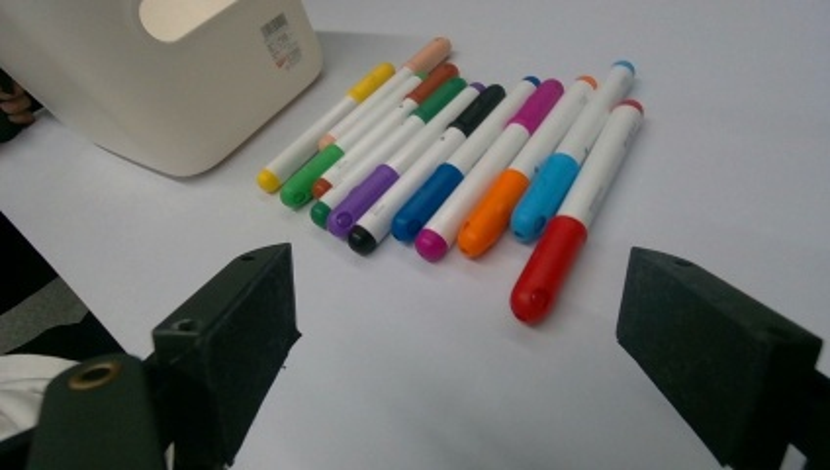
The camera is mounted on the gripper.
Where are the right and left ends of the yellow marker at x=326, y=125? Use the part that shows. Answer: x=390, y=63 and x=262, y=187
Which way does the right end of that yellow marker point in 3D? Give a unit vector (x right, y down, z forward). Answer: x=0.58, y=-0.73, z=0.37
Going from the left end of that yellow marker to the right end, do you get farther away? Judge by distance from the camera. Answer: yes
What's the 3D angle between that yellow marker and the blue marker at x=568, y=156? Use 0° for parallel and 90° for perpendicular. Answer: 7°
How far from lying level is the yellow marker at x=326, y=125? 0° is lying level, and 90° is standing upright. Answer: 2°
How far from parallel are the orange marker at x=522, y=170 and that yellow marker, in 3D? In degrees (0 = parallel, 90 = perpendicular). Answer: 4°
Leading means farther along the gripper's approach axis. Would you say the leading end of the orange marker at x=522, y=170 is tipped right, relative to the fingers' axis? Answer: yes
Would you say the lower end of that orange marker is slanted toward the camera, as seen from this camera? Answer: yes
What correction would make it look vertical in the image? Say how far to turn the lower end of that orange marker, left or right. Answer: turn it right by 37°
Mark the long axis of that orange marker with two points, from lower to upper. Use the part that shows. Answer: x=461, y=251 and x=590, y=77
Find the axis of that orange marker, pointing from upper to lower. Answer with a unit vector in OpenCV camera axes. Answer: x=-0.58, y=0.69, z=-0.43
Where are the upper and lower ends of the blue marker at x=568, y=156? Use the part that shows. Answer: x=629, y=62 and x=515, y=237
